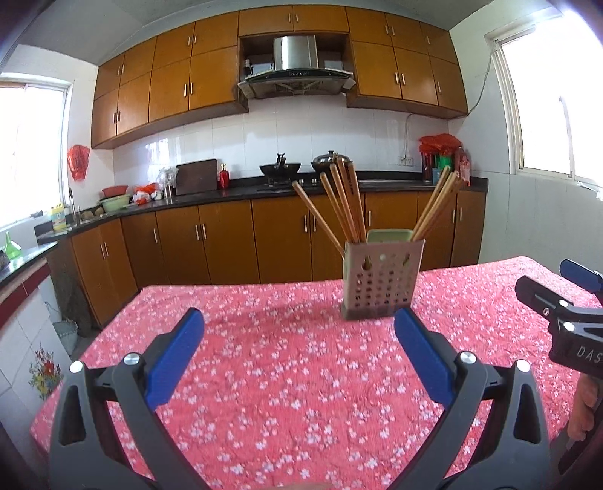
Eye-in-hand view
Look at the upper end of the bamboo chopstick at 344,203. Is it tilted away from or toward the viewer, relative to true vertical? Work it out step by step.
Ends: upper 331,163; lower 357,243
Axis, lower to upper (right, down, forward): x=-0.36, y=-0.66, z=-0.66
Up: x=-0.04, y=-0.95, z=-0.32
Result: Toward

